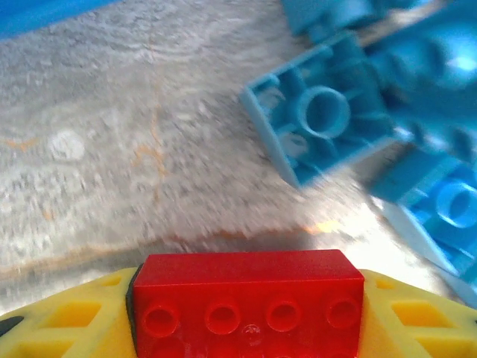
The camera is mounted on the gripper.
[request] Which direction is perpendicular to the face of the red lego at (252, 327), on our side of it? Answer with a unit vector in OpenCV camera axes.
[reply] [0.03, 0.08, -1.00]
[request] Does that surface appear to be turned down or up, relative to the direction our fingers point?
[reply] up
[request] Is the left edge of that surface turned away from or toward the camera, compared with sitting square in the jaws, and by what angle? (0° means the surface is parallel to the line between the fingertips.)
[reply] 4 degrees toward
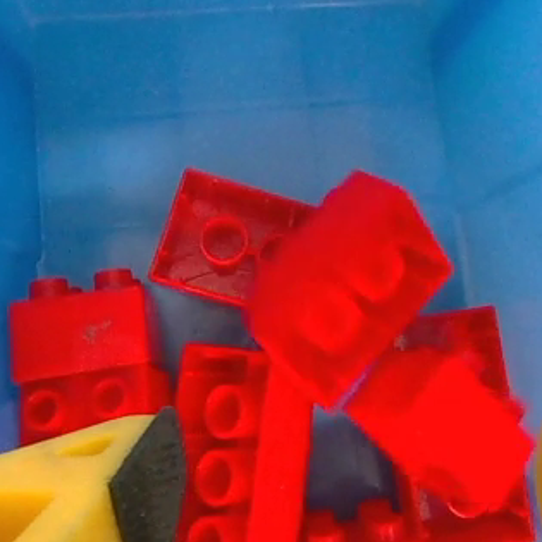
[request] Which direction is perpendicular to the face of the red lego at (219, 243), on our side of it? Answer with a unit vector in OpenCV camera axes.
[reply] [-0.06, -0.14, -0.99]
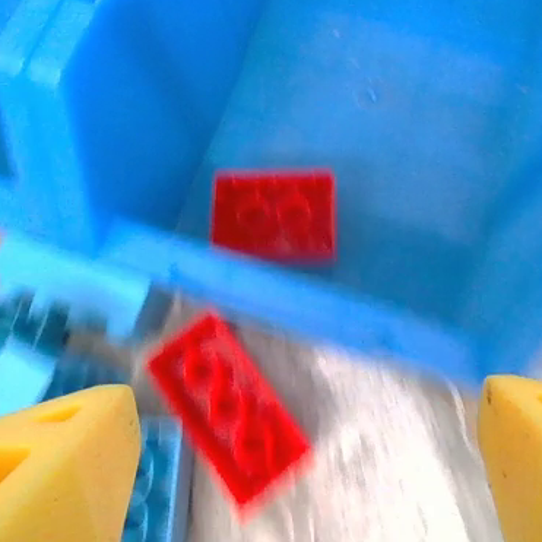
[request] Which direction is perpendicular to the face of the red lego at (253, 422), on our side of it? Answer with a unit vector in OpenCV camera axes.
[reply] [-0.18, -0.17, -0.97]
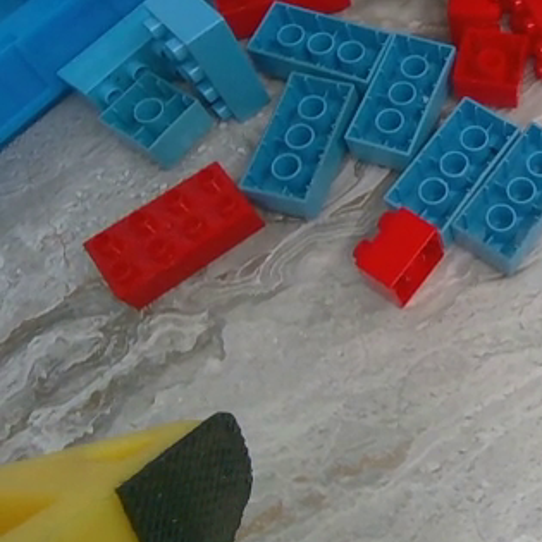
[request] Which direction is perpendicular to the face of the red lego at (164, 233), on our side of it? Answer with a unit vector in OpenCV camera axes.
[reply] [-0.27, -0.27, -0.93]
